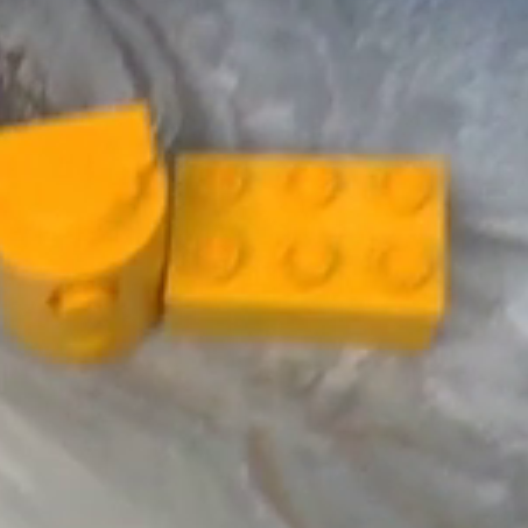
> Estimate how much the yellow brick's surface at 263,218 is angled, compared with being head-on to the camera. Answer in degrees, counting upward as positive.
25
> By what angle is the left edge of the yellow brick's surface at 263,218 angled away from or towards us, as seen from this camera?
6 degrees towards us
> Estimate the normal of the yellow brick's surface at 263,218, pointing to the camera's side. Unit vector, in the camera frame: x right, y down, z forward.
(0.09, -0.40, -0.91)
